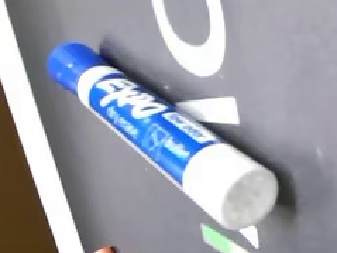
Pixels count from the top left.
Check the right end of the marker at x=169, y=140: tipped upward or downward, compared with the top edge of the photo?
downward

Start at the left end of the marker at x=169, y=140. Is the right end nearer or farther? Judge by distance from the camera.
nearer

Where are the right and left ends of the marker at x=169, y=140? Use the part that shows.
x=266, y=215 and x=54, y=50

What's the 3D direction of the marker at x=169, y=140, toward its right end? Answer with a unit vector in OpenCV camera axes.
(0.46, 0.37, -0.81)

